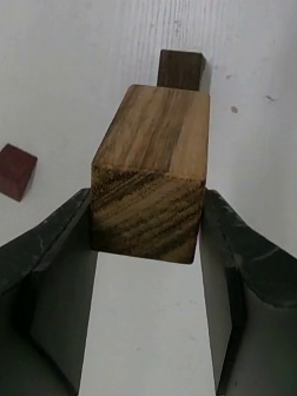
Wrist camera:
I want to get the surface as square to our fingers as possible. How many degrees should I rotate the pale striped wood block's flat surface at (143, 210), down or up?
Turn it 22° down.
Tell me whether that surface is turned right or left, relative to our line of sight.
Left.
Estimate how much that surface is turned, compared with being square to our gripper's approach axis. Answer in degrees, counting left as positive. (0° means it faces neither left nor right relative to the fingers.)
5
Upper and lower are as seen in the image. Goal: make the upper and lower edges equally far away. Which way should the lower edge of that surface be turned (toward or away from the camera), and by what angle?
Turn it 37° toward the camera.
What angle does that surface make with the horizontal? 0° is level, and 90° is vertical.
25°.
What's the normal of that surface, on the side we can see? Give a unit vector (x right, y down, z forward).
[-0.11, 0.57, -0.81]
